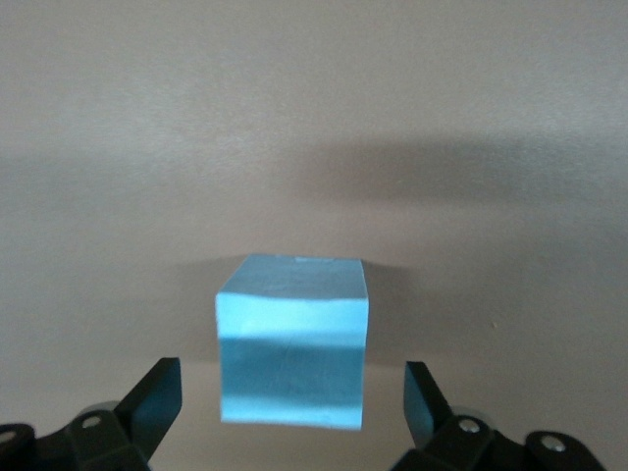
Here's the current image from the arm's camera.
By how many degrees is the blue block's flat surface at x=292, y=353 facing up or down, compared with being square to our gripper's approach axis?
6 deg down
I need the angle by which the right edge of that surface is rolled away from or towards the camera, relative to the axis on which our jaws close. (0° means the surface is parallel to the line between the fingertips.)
2 deg towards
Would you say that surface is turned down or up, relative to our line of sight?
Down
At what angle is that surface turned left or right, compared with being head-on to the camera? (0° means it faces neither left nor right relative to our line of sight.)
6 deg left
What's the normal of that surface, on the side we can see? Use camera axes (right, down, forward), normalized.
x=-0.05, y=0.18, z=-0.98
